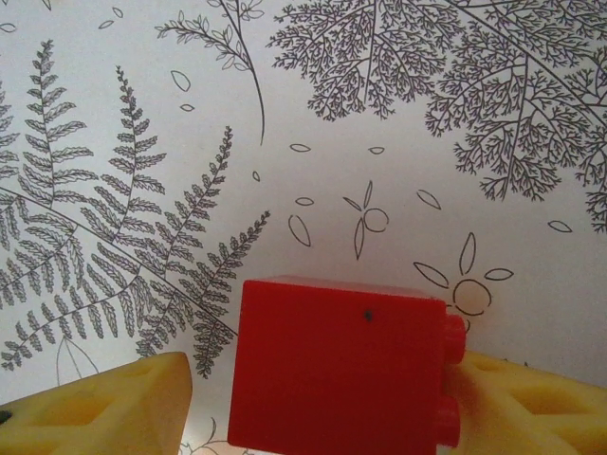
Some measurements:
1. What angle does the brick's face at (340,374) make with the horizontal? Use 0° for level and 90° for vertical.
2°
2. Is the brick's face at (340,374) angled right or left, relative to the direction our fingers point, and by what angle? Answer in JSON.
{"direction": "left", "degrees": 8}
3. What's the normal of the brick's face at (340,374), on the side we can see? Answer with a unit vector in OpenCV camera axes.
(-0.13, -0.10, -0.99)
